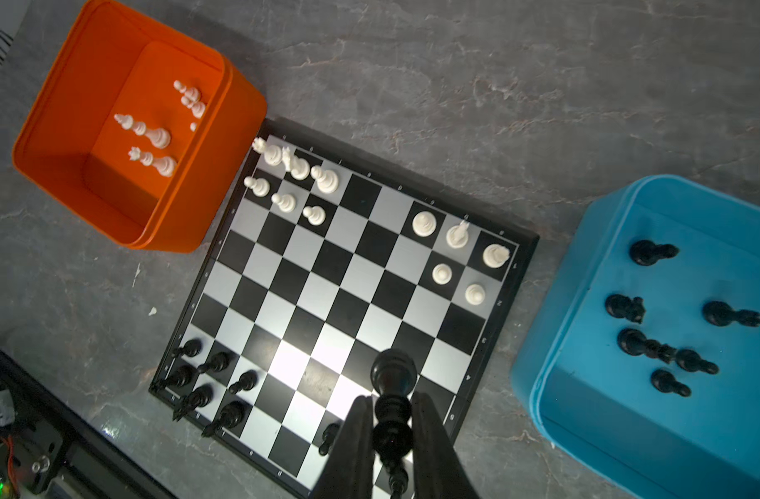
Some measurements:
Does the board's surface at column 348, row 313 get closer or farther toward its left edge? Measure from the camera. Farther.
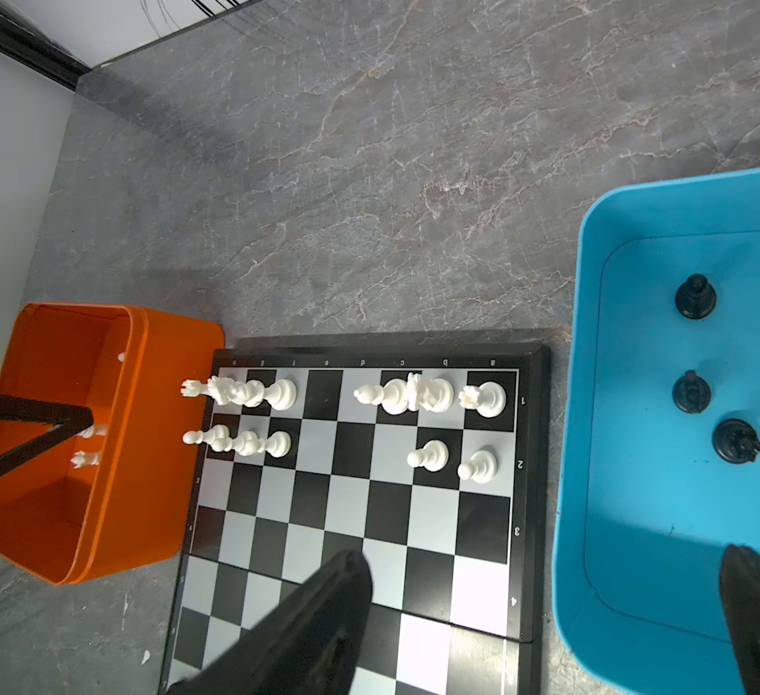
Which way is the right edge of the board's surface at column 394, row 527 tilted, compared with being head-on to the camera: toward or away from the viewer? Toward the viewer.
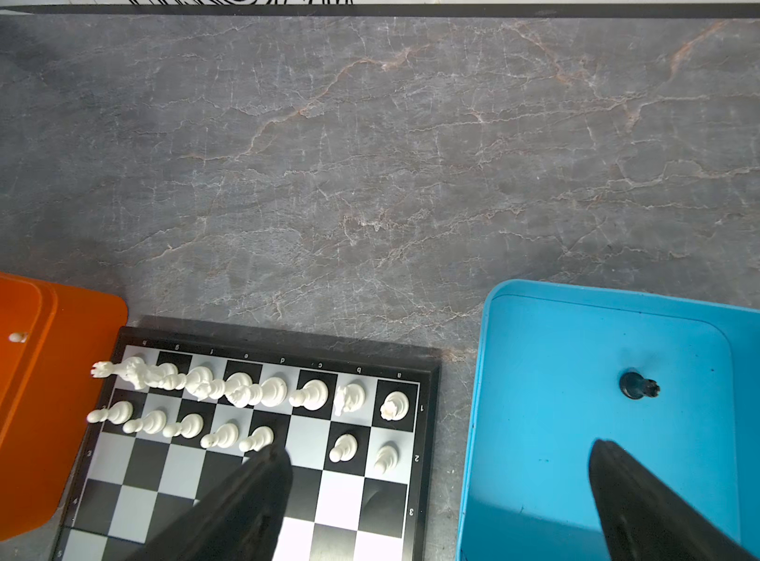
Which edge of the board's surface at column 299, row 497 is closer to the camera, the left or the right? The right edge.
